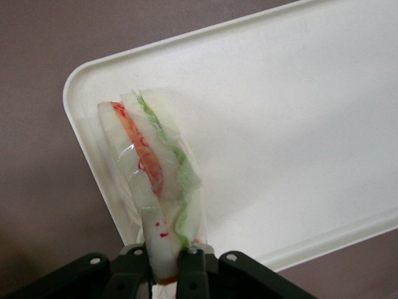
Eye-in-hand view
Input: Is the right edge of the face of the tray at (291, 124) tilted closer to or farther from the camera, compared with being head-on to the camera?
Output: Farther from the camera
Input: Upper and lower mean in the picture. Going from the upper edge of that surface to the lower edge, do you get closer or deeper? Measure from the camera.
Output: Deeper
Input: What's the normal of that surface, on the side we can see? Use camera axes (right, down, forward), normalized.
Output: x=0.13, y=0.21, z=-0.97
